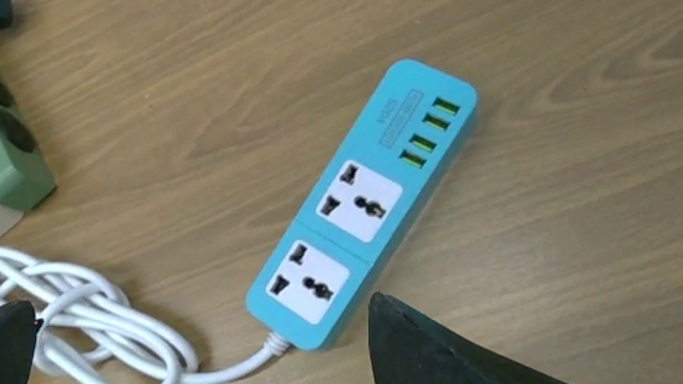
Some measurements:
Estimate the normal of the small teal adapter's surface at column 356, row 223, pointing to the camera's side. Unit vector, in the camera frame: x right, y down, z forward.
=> [-0.19, -0.26, -0.95]
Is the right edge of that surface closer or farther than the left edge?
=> Closer.
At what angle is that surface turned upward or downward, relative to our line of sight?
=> 12 deg up.
